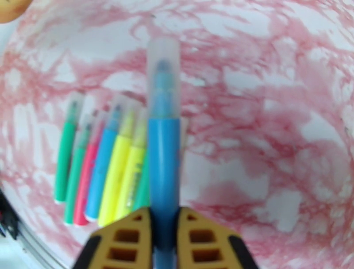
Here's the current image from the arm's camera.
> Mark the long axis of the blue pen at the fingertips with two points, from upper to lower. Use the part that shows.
163,37 and 165,268
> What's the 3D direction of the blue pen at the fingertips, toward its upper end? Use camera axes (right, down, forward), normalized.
(0.00, -1.00, -0.06)
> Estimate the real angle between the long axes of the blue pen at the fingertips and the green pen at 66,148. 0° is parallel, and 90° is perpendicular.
16°
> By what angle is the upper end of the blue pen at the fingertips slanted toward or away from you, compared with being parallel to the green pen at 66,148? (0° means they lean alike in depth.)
14° toward me
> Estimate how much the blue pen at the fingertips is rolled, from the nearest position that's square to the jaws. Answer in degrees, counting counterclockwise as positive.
0
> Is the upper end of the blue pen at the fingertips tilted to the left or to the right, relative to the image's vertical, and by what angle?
0°
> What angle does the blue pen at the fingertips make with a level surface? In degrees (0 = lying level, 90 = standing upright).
10°
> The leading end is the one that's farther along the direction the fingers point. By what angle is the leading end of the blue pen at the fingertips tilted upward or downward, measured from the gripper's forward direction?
64° upward
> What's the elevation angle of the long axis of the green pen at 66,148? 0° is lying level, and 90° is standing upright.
5°
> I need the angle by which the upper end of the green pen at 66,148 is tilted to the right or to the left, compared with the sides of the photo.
10° to the right
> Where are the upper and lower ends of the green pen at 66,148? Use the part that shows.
79,92 and 59,203
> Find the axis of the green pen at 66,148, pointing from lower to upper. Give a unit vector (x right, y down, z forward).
(0.13, -0.97, 0.19)
